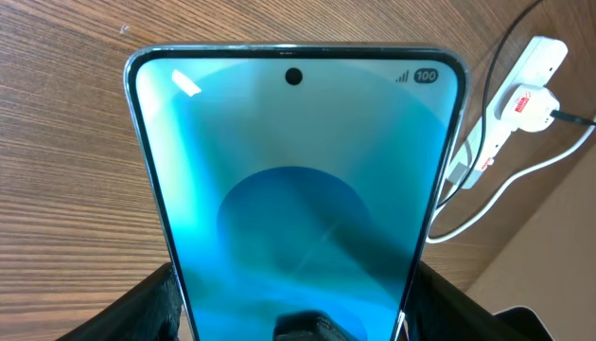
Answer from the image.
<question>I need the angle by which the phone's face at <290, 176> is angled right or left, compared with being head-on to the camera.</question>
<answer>3° left</answer>
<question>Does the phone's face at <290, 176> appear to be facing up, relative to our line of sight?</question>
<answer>no</answer>
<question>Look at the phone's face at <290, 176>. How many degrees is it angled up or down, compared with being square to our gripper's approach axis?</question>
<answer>1° down</answer>
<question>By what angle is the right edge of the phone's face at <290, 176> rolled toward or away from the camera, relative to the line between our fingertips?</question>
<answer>2° toward</answer>
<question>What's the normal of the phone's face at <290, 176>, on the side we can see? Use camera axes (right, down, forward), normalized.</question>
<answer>x=-0.03, y=0.45, z=-0.89</answer>
